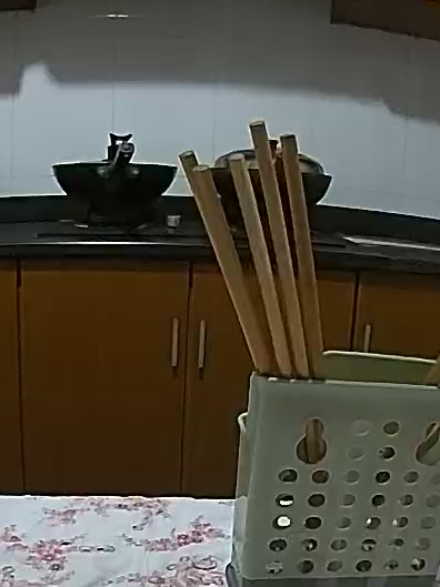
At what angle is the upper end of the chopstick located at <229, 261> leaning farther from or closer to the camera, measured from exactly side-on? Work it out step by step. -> Ends: upper <188, 151>; lower <268, 373>
Axis, lower to upper (right, down, forward): [-0.30, -0.83, -0.46]
Result: Closer by 26 degrees.
